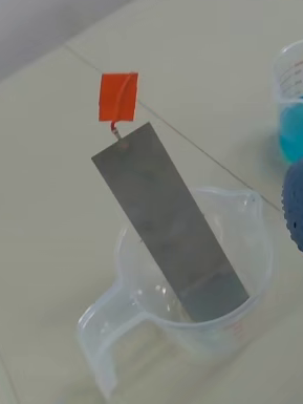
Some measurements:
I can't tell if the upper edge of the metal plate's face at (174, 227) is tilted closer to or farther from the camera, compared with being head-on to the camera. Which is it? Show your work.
Normal (right, down, forward): [0.23, 0.22, -0.95]
Result: closer
